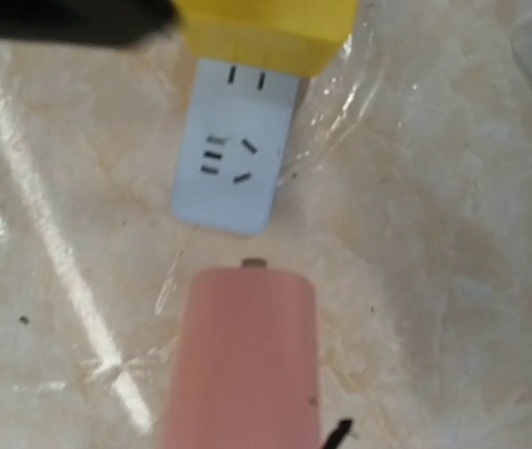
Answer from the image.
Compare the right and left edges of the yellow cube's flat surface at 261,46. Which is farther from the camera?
left

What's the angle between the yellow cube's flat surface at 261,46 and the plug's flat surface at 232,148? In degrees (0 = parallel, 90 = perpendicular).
90°

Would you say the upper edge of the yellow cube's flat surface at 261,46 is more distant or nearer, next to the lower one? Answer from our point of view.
nearer

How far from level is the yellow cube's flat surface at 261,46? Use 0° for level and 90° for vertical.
90°

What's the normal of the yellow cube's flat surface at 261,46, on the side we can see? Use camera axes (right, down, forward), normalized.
(-0.19, 0.98, 0.09)

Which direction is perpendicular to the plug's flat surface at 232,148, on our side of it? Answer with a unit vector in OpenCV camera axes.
(0.05, 0.09, -0.99)

